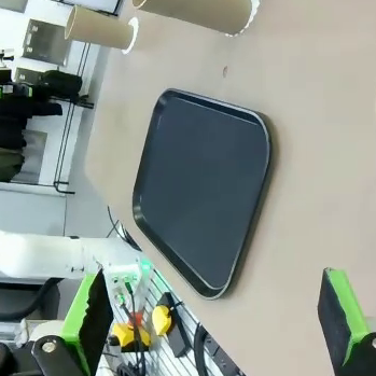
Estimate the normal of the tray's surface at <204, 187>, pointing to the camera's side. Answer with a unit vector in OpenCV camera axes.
[-0.85, -0.10, -0.52]
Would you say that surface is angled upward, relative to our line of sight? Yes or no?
yes
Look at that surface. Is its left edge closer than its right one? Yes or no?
no
